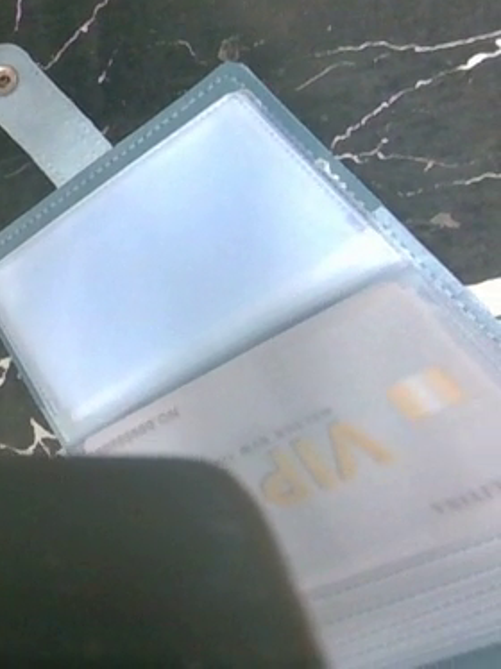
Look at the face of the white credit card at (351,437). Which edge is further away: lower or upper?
the upper edge
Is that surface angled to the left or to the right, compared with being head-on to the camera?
to the left
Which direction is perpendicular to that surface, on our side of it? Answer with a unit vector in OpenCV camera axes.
[-0.31, -0.26, -0.91]
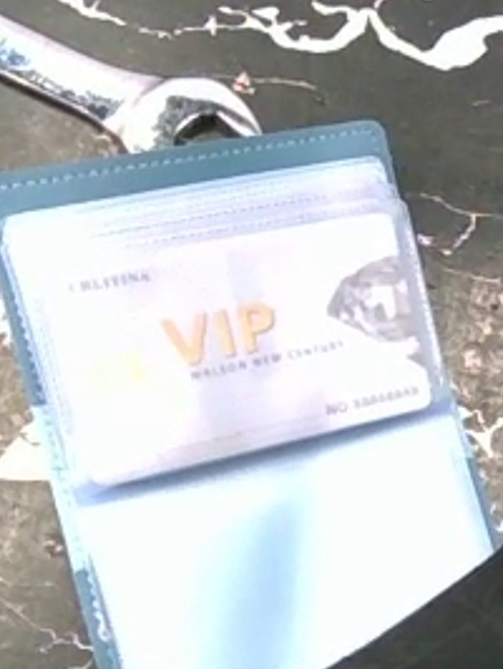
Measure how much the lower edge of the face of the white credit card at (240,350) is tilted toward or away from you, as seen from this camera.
2 degrees toward me
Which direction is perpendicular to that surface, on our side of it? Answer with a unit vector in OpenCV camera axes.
[0.09, -0.05, -0.99]
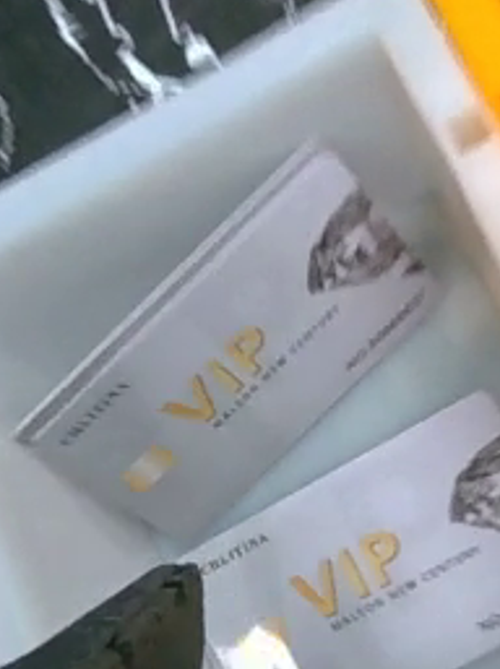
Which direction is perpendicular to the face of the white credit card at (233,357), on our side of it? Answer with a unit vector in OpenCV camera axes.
[0.44, 0.50, -0.75]
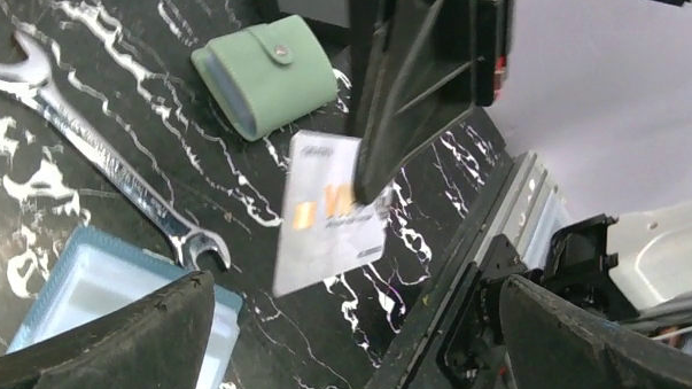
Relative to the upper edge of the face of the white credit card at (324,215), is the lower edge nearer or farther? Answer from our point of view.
farther
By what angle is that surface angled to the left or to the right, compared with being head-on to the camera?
59 degrees to the right
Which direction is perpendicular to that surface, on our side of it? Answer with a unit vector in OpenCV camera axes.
[0.86, 0.19, -0.47]
